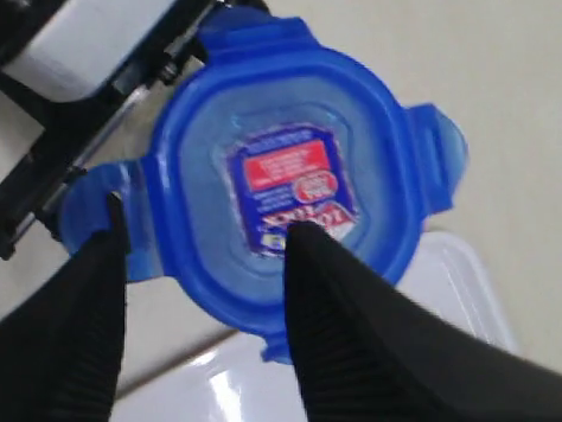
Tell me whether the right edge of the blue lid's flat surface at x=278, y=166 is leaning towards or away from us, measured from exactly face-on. away from us
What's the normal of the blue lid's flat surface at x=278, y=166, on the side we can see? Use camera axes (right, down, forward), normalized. [0.38, 0.08, -0.92]
